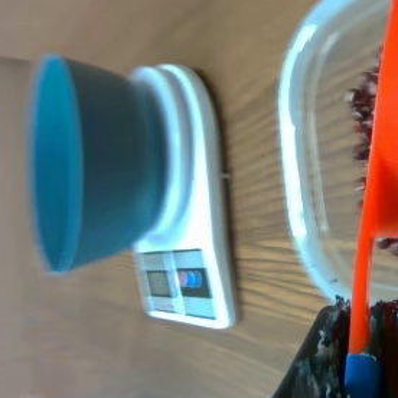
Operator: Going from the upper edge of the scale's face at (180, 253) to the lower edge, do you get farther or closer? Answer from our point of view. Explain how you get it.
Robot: Normal (right, down, forward): [-0.89, 0.14, -0.43]
Result: Farther.
